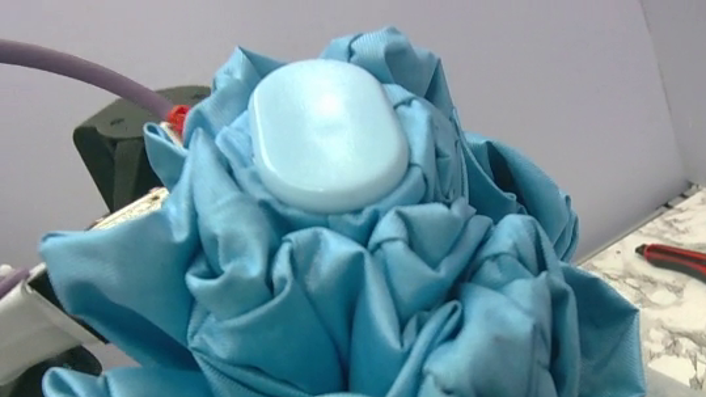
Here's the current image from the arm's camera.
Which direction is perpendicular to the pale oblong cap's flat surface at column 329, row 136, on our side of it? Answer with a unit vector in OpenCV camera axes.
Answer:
(-0.06, -0.64, -0.77)
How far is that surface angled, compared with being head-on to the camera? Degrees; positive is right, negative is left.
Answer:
-7
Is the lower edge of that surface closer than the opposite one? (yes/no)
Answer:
yes
